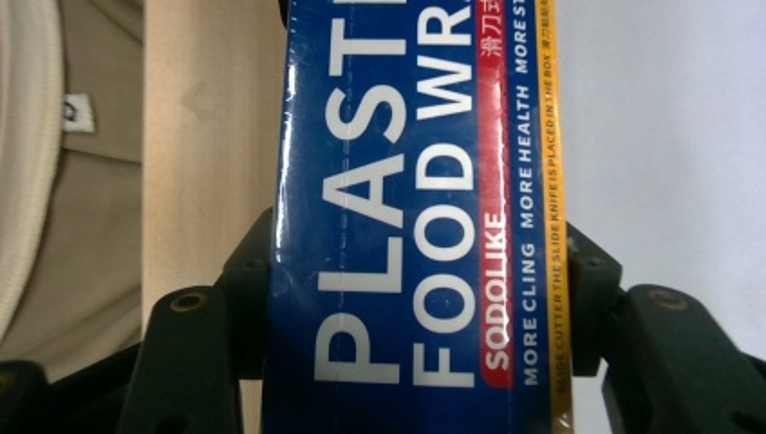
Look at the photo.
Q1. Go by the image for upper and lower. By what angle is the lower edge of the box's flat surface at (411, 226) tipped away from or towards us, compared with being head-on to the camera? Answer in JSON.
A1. {"direction": "towards", "degrees": 7}

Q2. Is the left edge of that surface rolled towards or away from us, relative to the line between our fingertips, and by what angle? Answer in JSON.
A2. {"direction": "away", "degrees": 3}

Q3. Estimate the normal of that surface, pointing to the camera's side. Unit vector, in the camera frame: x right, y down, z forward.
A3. [-0.04, -0.14, -0.99]

